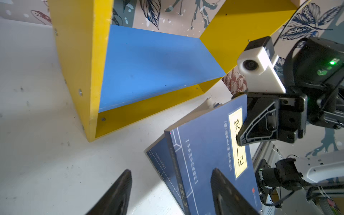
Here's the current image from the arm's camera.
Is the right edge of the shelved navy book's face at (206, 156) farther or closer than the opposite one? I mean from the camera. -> farther
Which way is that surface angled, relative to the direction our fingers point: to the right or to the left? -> to the right
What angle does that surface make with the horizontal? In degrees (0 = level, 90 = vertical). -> 31 degrees
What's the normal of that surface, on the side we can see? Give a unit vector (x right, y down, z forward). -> (0.54, 0.03, -0.84)
